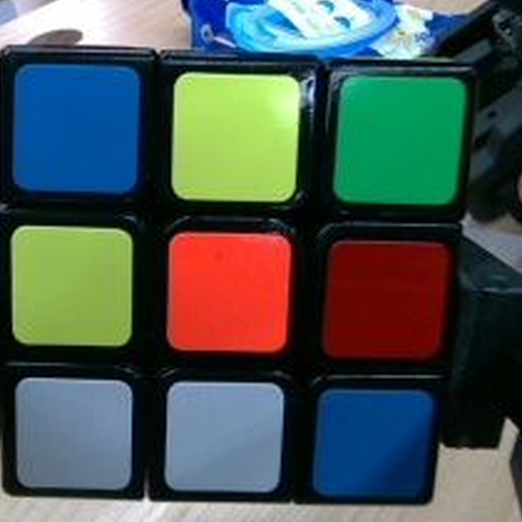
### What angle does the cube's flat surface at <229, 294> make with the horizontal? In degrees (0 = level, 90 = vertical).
58 degrees.

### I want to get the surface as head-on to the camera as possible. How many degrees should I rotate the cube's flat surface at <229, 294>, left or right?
Turn it 5 degrees left.

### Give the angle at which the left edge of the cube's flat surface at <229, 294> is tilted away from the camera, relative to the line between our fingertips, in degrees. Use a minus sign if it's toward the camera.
4

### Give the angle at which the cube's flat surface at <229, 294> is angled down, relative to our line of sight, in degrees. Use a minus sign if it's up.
16

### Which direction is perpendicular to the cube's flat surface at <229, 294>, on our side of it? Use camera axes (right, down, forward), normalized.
[0.15, 0.21, -0.97]

